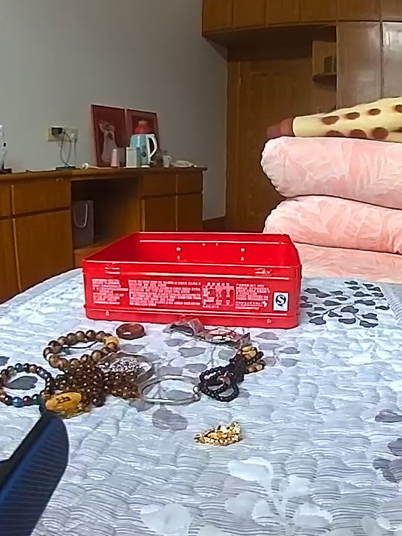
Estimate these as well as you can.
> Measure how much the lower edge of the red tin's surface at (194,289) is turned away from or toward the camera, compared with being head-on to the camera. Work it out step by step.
Normal (right, down, forward): [-0.14, 0.22, -0.97]
Result: 15 degrees away from the camera
